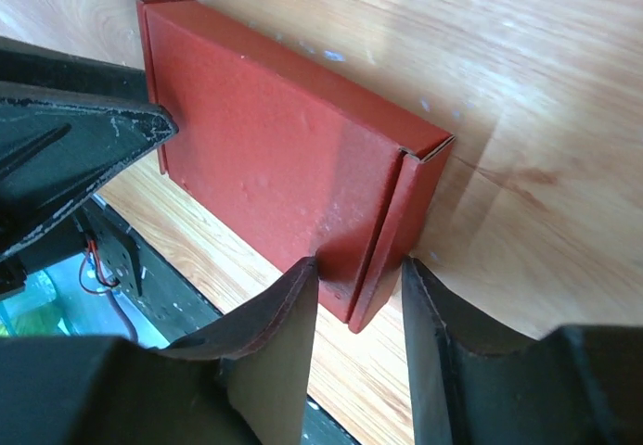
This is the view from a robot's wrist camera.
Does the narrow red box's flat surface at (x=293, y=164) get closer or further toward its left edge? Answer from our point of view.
further
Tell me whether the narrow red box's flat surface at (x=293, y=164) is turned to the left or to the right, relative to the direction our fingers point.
to the left
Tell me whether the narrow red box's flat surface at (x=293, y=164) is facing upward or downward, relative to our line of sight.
downward
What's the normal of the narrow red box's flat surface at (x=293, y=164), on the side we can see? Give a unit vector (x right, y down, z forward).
[-0.66, 0.41, -0.63]
